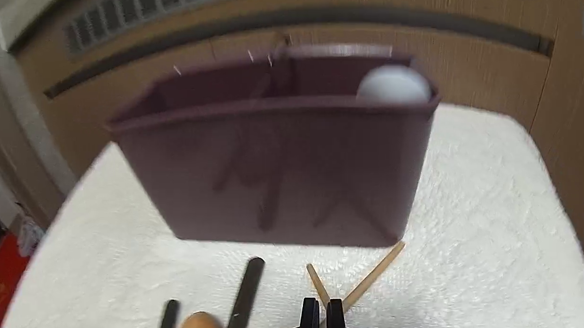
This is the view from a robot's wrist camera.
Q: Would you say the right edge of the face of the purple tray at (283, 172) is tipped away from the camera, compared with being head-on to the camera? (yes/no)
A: no
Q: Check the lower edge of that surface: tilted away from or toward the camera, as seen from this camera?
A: away
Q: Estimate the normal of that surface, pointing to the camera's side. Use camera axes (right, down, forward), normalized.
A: [-0.16, 0.64, -0.75]
